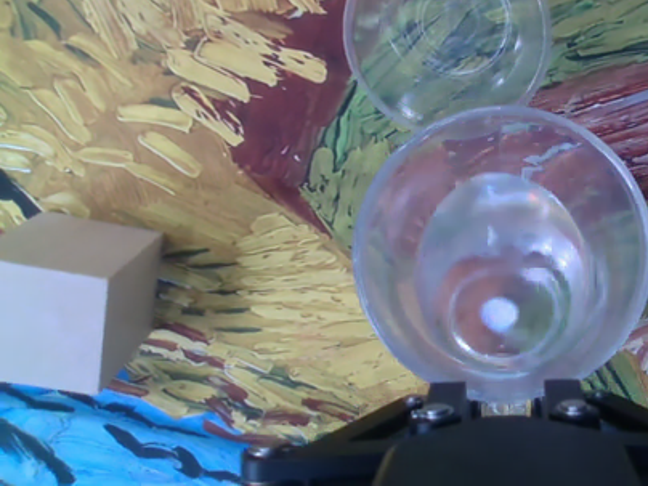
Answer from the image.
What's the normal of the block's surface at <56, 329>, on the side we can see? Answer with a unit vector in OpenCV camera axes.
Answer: [-0.17, 0.36, -0.92]
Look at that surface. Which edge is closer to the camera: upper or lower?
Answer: Upper
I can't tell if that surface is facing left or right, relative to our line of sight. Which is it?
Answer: Left
